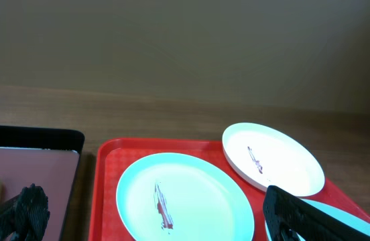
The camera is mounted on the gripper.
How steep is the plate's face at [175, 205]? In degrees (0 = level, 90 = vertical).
2 degrees.

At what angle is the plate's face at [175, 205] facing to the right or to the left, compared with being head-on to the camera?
16 degrees right.

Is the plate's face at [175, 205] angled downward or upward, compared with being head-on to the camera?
Up.

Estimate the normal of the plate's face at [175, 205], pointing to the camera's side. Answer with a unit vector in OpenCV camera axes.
x=0.23, y=-0.85, z=-0.48

